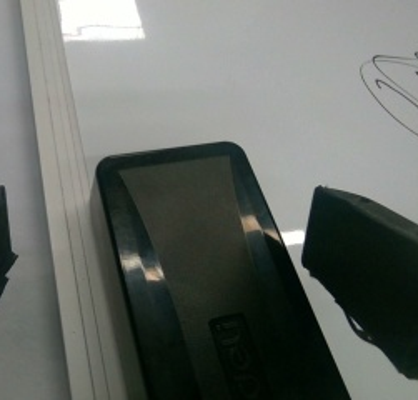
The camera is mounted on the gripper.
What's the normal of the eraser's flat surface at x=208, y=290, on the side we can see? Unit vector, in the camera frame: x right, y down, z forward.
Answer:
(0.31, -0.44, -0.85)
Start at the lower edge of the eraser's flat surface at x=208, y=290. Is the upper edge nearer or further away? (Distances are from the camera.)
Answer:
Further away
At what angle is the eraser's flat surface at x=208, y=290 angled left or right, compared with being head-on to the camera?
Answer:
19° right
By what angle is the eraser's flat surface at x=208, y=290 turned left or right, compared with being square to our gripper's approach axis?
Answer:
7° right
